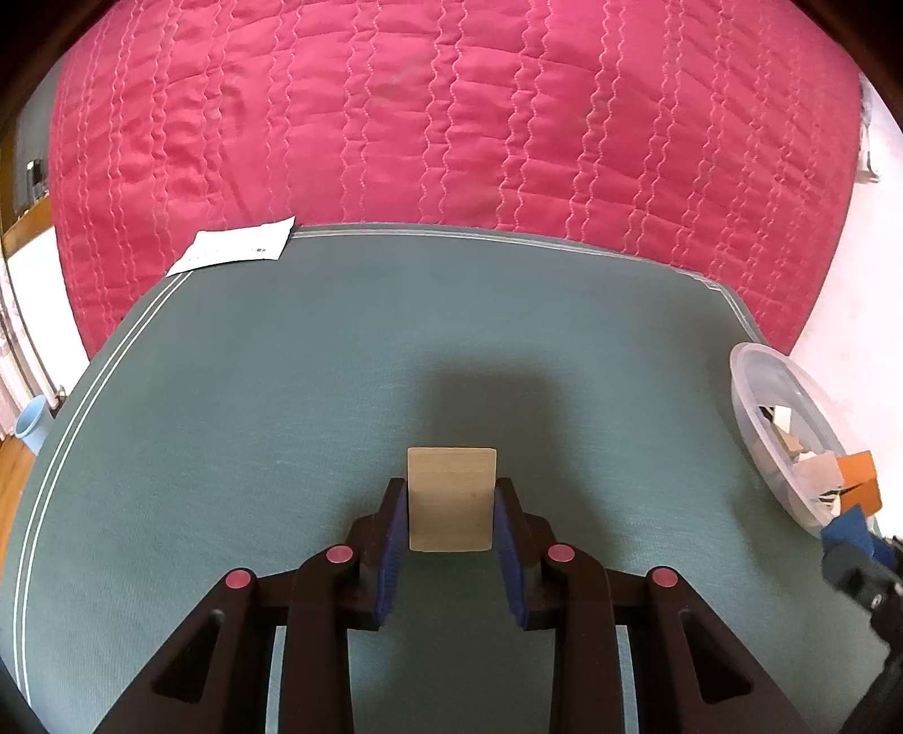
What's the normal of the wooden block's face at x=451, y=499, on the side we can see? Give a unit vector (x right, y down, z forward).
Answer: (-0.05, -0.05, -1.00)
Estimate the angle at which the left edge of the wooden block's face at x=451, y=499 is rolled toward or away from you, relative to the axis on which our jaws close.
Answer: Away by 3 degrees.
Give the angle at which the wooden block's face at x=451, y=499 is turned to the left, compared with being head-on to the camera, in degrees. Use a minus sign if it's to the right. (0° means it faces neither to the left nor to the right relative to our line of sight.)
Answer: 3
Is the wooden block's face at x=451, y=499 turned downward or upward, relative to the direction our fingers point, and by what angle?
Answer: Up by 13 degrees.
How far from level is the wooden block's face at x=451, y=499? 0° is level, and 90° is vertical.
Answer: 47 degrees.
